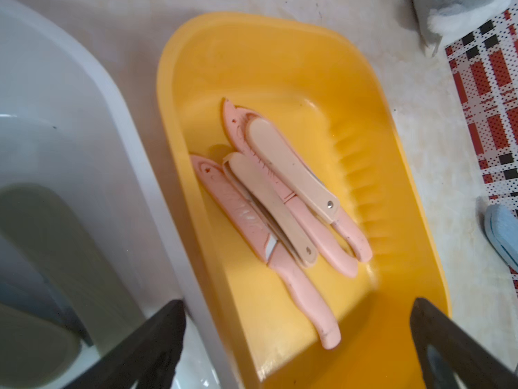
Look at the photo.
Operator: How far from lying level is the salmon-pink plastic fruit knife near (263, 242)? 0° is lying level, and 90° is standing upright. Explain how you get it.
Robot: Ends: upper (193, 153); lower (341, 339)
Axis, lower to upper (right, down, forward): x=-0.62, y=-0.77, z=-0.15
Up: x=0.42, y=-0.16, z=-0.90
Result: 0°
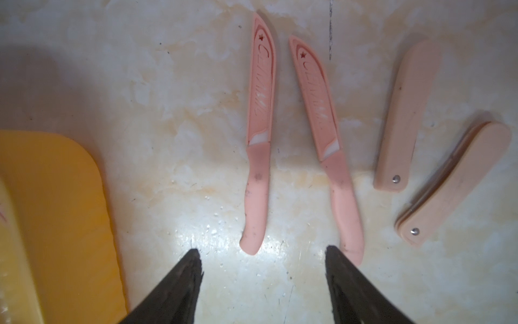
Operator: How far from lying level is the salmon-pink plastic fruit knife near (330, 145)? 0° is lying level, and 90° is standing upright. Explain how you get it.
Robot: Ends: upper (302, 30); lower (359, 265)
Axis, lower to upper (right, down, forward): x=-0.29, y=-0.95, z=-0.11
Up: x=-0.07, y=0.15, z=-0.99
Result: 1°
